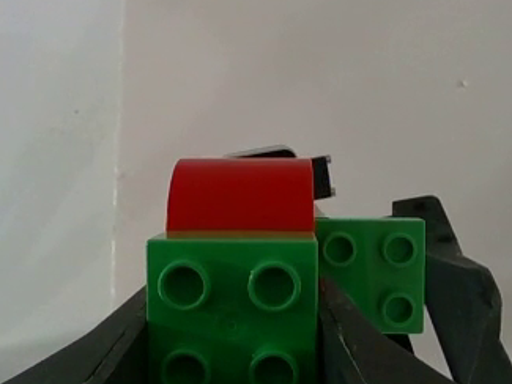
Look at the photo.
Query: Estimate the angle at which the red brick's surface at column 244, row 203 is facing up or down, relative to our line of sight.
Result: 20 degrees up.
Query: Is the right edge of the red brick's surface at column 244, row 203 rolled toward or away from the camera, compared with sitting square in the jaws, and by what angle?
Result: 1 degree away.
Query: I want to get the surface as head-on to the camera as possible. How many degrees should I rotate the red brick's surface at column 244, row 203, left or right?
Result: Turn it 2 degrees right.
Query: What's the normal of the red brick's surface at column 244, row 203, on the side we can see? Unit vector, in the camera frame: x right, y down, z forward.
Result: [-0.01, -0.37, -0.93]
